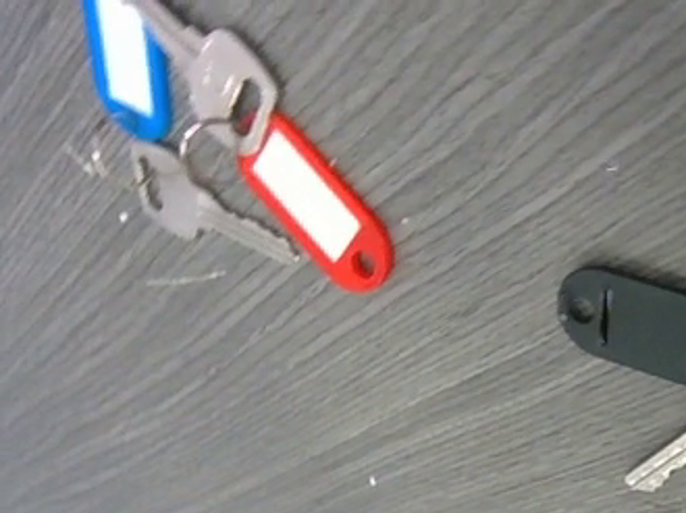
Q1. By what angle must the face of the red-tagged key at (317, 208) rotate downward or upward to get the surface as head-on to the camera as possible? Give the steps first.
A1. Normal (right, down, forward): (-0.64, 0.24, -0.73)
Result: turn it up by 15 deg

